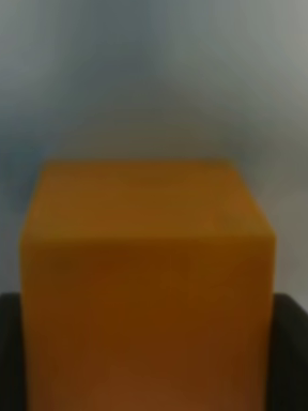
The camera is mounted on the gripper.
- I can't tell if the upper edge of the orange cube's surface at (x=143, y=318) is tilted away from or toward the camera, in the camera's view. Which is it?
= Toward the camera.
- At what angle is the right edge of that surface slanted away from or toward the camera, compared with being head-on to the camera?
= Away from the camera by 5 degrees.
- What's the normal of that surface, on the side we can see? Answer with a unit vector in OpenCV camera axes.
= (0.09, 0.28, -0.96)
